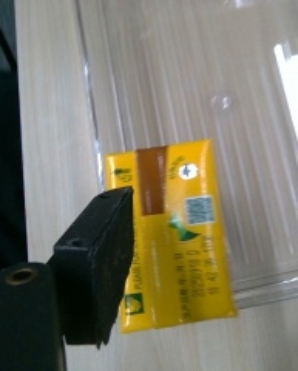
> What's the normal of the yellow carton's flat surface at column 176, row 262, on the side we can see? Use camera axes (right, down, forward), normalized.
[-0.21, -0.10, -0.97]
